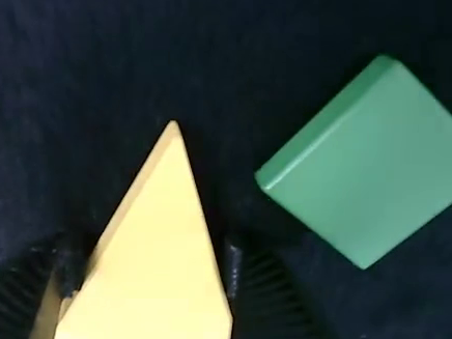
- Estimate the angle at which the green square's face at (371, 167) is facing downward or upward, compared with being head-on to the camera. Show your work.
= Normal (right, down, forward): x=0.10, y=0.40, z=-0.91
Result: Down by 25 deg.
